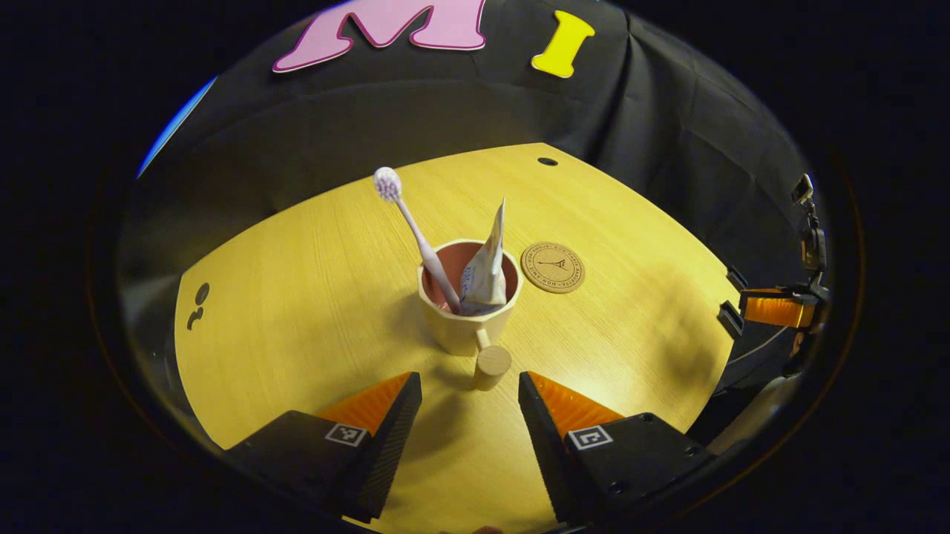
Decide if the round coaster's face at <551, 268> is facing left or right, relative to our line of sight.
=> right
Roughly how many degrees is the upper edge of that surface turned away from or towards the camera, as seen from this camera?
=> away by 39°
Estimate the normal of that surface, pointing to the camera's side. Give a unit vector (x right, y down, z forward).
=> (0.08, -0.60, -0.80)
